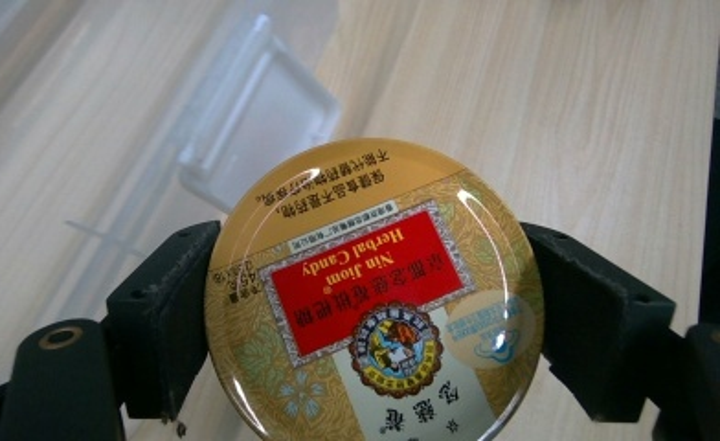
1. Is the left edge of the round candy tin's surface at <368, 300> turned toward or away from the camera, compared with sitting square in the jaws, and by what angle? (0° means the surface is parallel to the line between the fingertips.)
1° toward the camera
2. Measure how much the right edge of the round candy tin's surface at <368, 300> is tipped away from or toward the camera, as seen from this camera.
6° away from the camera
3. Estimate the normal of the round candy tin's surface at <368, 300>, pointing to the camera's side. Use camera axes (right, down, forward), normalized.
x=0.08, y=-0.19, z=-0.98
